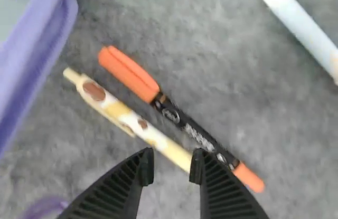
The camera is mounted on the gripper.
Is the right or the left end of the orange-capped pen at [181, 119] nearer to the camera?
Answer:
left
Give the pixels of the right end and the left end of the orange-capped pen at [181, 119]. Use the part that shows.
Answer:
[262, 191] and [101, 49]
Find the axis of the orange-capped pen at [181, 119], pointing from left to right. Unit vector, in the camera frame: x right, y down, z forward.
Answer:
x=0.74, y=0.65, z=0.17
